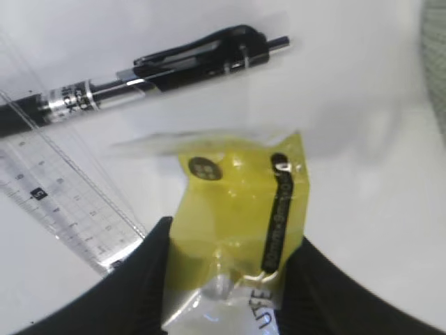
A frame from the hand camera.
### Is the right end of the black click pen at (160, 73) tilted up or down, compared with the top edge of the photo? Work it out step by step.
Ends: right (286, 30); left (22, 120)
Result: Up.

